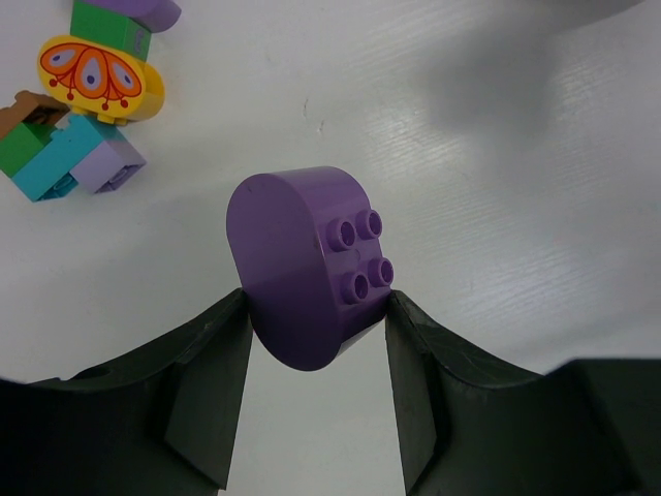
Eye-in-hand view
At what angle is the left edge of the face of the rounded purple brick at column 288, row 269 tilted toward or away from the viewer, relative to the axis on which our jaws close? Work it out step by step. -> Normal (right, down, forward): [-0.54, 0.27, -0.80]
Line between the fingertips: [1.00, -0.01, -0.01]
Result: 32 degrees away from the viewer.
